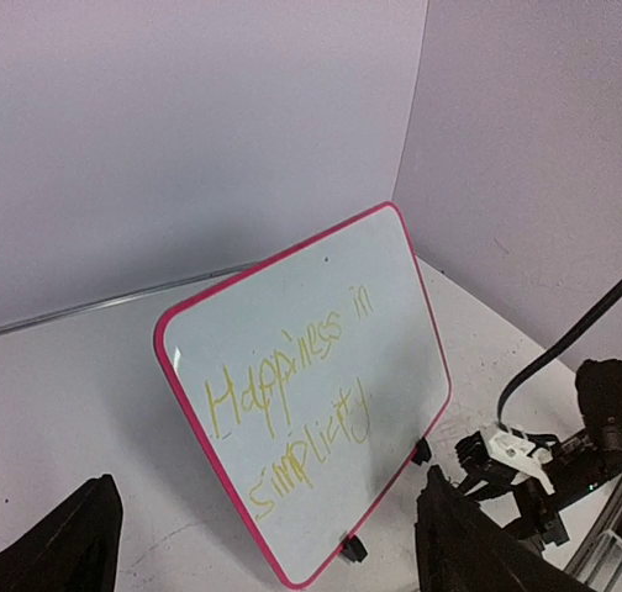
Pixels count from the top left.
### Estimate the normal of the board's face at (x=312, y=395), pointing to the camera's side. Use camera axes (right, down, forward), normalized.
(0.73, -0.10, -0.67)

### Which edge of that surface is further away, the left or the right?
The right edge

